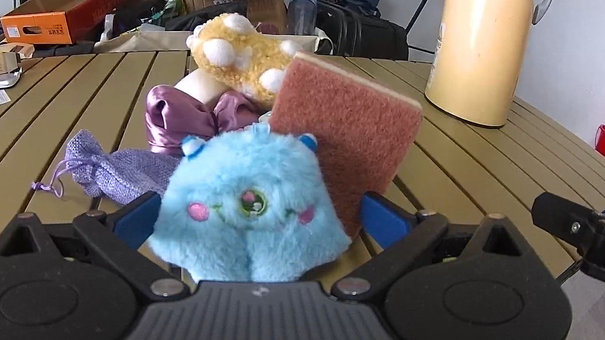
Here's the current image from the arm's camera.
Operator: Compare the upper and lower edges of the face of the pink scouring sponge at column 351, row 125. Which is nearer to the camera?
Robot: upper
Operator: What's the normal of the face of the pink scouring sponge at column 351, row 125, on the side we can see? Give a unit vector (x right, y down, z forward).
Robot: [-0.05, 0.45, -0.89]
